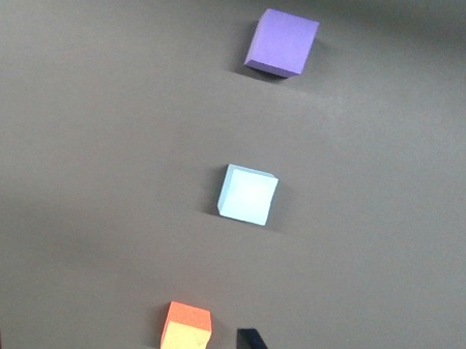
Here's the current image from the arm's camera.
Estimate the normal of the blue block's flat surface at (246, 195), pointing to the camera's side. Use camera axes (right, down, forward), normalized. [0.03, 0.07, -1.00]
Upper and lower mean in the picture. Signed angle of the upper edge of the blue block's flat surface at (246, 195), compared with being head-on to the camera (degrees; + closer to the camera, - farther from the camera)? 7
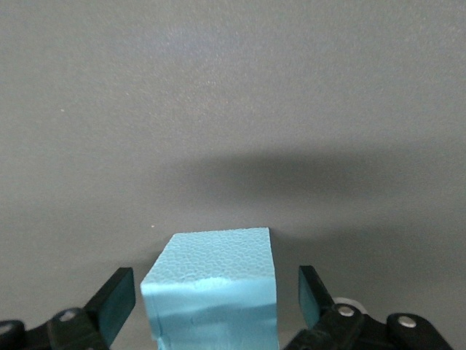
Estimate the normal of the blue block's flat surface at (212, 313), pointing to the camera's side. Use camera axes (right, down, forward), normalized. [-0.03, 0.20, -0.98]
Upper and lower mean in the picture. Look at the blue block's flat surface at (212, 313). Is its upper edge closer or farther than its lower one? Closer
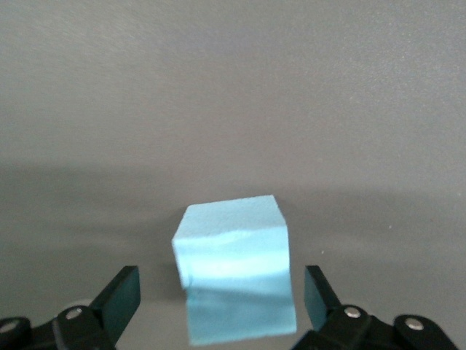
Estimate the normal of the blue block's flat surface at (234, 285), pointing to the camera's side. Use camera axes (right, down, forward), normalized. [0.03, 0.11, -0.99]
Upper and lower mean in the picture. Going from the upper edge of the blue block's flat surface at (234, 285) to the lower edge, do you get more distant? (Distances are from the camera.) Yes
